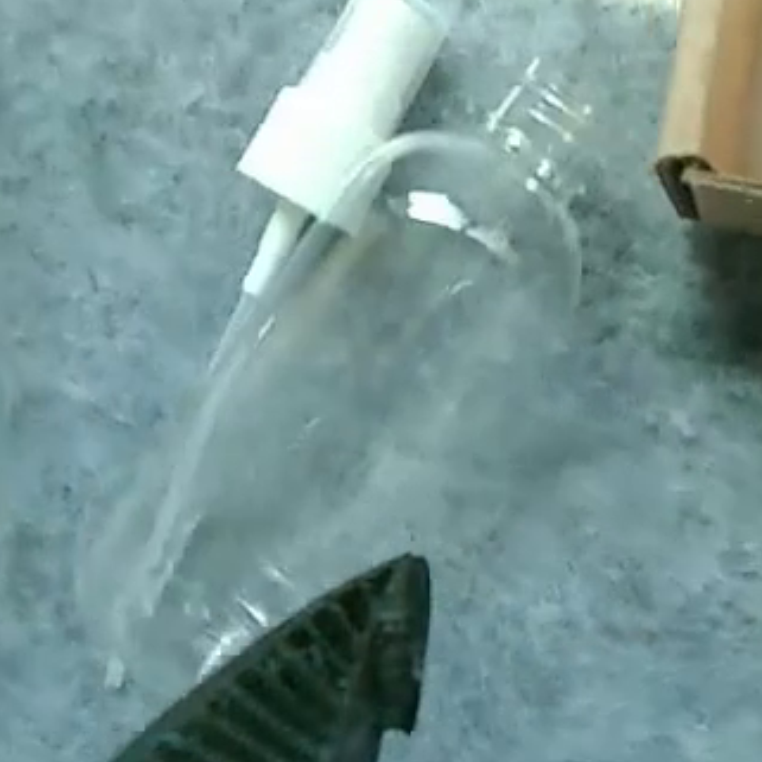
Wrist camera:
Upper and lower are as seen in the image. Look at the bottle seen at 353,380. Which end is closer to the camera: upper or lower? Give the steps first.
Ends: upper 581,109; lower 109,668
Axis, lower to upper (right, down, forward): x=0.63, y=-0.75, z=-0.22
Result: Upper
